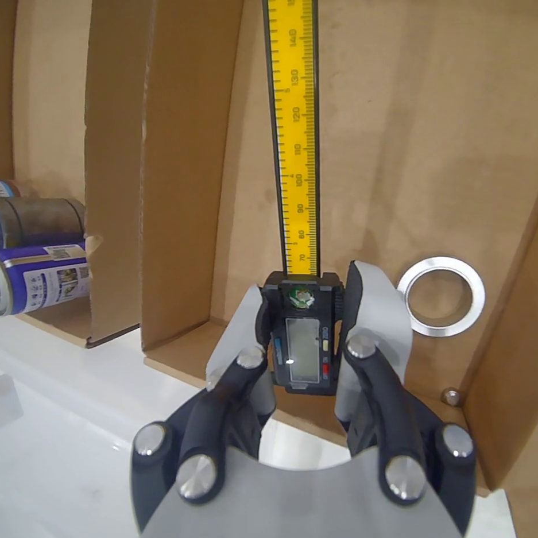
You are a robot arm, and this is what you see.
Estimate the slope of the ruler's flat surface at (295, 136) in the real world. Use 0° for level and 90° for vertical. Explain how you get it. Normal (right, down, forward): [-0.17, 0.39, -0.91]
Up: [-0.41, 0.17, -0.90]
Result: 19 degrees
